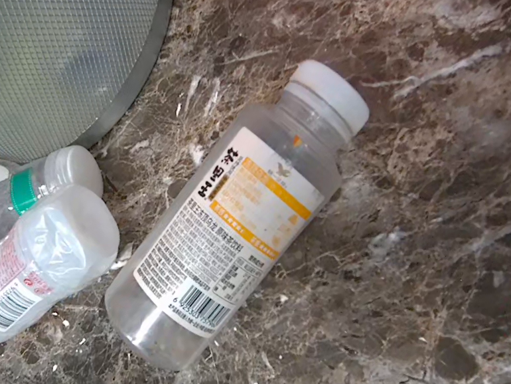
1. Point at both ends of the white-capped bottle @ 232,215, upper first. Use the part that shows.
341,76 and 130,346
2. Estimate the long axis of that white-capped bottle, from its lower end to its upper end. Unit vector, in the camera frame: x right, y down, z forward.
(0.64, -0.77, 0.01)
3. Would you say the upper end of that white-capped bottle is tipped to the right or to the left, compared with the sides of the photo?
Right
